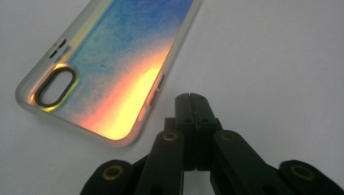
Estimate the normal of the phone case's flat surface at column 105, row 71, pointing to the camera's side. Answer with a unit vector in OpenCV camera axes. [0.08, -0.33, -0.94]
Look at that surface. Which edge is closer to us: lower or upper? The lower edge
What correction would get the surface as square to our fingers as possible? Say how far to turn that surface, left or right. Turn it 6 degrees left
